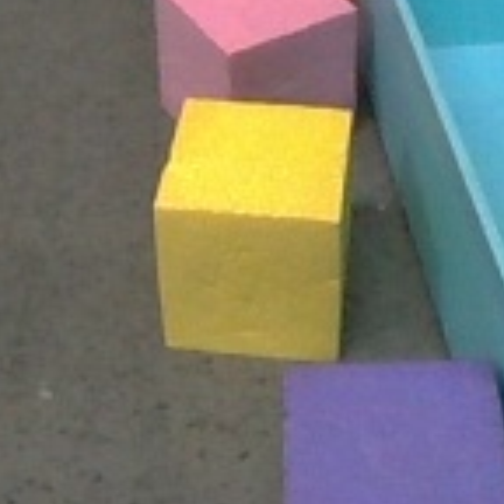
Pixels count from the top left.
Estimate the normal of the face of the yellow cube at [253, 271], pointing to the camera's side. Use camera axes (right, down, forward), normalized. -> [-0.14, 0.68, -0.72]
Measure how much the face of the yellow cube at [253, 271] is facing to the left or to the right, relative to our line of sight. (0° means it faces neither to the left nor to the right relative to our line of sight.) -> Left by 11 degrees.
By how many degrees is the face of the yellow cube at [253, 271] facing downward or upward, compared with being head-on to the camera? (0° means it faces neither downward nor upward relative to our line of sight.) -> Down by 44 degrees.
